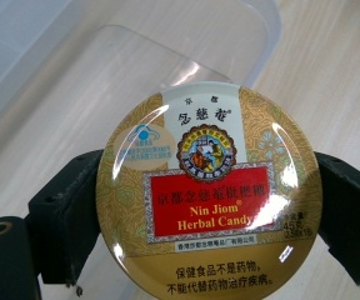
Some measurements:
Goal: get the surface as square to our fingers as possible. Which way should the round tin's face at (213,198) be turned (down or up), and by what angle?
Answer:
Turn it 23 degrees down.
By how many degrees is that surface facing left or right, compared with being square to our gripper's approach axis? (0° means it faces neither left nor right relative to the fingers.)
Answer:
2 degrees right.
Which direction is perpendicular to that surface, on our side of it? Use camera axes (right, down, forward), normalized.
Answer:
(0.04, -0.09, -1.00)
